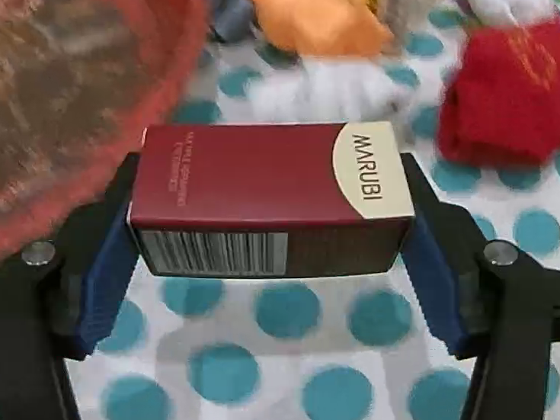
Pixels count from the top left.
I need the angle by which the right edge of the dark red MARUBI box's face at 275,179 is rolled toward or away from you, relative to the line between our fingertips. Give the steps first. Normal (right, down, forward): x=0.03, y=-0.48, z=-0.87
Line between the fingertips: x=1.00, y=0.00, z=0.04
Result: 0°
